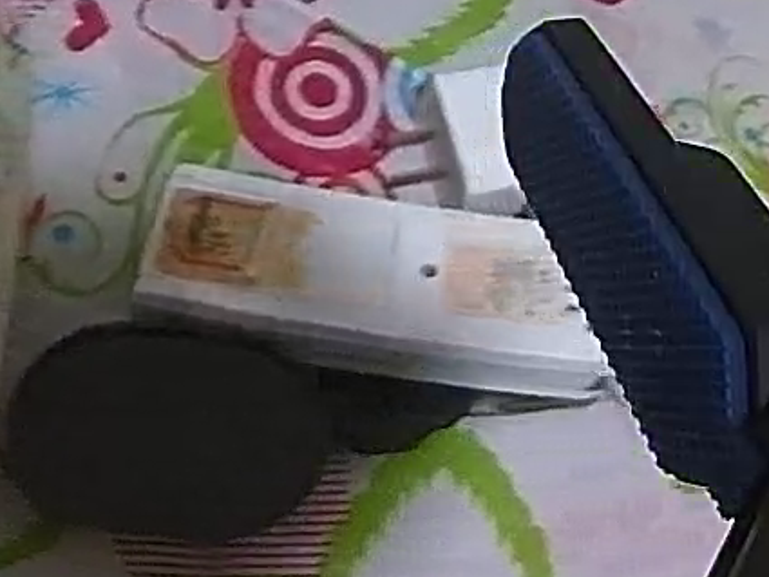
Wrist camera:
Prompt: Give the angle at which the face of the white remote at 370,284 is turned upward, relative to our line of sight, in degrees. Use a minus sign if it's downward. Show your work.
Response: Normal (right, down, forward): x=0.20, y=-0.51, z=-0.83
Result: 32

